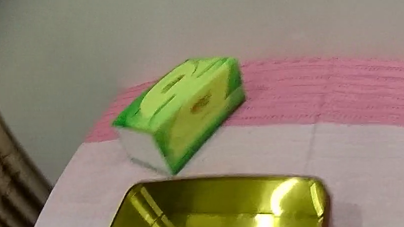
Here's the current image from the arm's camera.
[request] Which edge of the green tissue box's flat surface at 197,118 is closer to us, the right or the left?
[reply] The left edge
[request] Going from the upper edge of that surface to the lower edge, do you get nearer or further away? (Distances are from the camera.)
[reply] Further away
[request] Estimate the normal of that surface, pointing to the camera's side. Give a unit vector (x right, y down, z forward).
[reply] (0.67, 0.10, -0.74)
